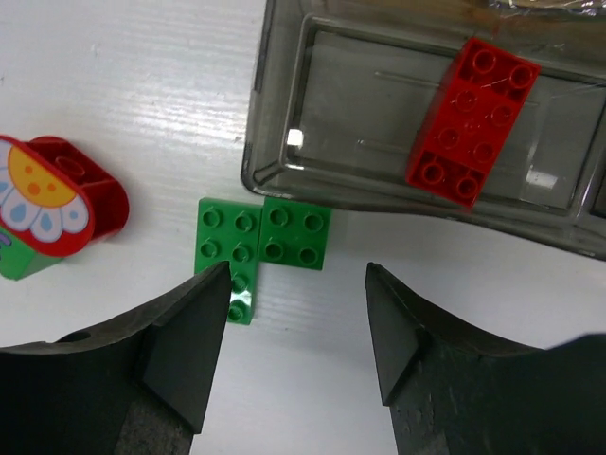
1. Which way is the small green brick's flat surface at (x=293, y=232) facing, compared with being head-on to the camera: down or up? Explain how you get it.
Normal (right, down, forward): [-0.08, 0.23, -0.97]
Result: Down
